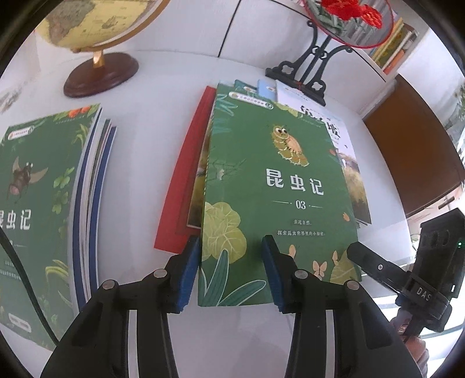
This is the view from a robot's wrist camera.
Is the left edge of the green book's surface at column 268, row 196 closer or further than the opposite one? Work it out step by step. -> Normal (right, down, forward): [0.29, -0.42, -0.86]
Result: Closer.
